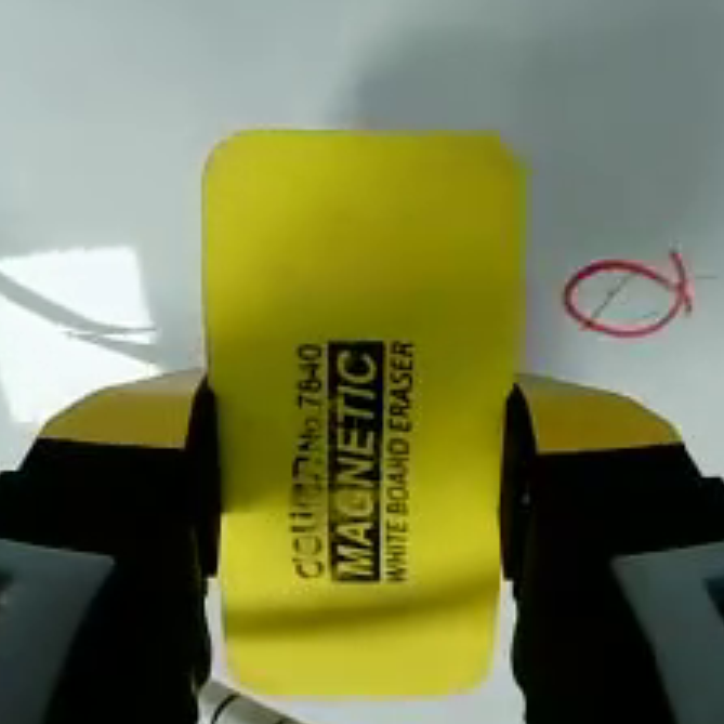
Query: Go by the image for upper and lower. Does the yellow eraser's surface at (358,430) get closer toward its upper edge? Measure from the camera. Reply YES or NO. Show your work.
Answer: Normal (right, down, forward): [0.04, 0.26, -0.97]
Result: YES
